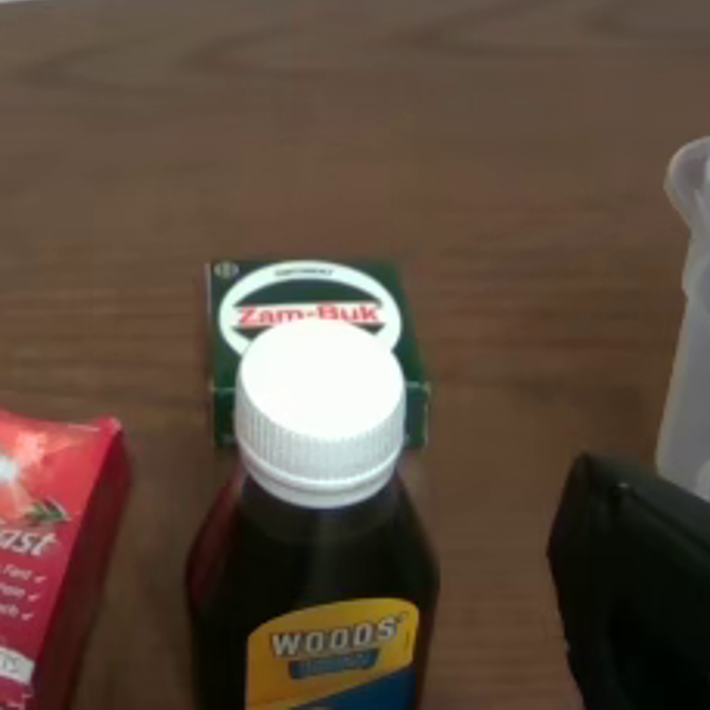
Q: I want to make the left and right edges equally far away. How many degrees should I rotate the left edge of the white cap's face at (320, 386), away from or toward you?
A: turn it 5 degrees away from me
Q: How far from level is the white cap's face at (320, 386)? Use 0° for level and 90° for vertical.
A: 3 degrees
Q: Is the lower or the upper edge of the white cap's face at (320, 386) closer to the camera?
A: lower
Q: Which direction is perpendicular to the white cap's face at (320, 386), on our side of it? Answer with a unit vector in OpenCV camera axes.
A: [0.09, -0.68, -0.72]
